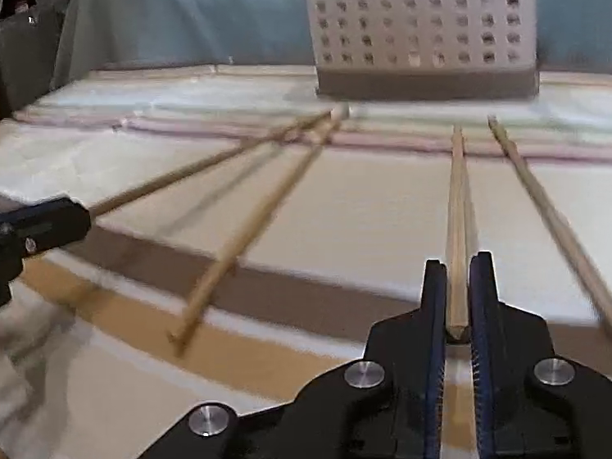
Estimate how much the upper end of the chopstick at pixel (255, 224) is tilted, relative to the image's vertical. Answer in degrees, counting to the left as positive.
-38

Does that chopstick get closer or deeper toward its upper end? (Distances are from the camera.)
Deeper

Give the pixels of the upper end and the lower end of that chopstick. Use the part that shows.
(349, 108) and (167, 344)

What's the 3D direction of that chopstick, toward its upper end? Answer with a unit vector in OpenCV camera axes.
x=0.37, y=-0.57, z=0.73

